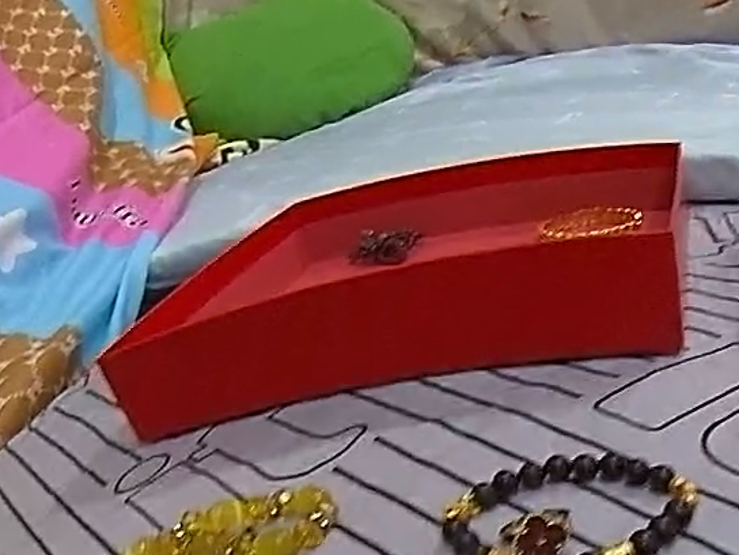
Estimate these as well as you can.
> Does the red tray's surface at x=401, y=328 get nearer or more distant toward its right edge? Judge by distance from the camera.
Nearer
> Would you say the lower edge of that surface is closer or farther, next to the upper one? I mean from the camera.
Farther
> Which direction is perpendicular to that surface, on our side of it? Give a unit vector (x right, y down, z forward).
[-0.27, 0.37, -0.89]
